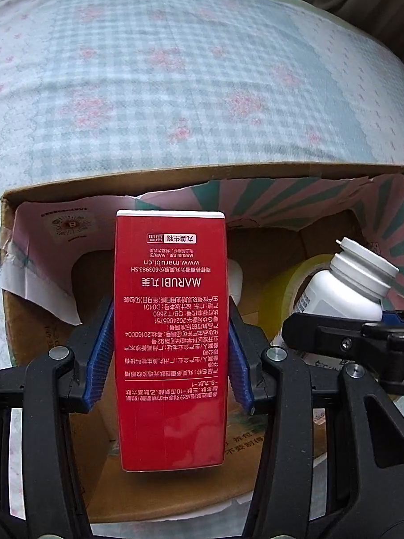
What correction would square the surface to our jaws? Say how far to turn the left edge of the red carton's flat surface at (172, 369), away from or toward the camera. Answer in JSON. {"turn": "away", "degrees": 4}
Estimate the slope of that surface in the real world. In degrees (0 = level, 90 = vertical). 4 degrees.
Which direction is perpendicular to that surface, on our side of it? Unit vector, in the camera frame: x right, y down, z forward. x=0.20, y=-0.17, z=-0.97
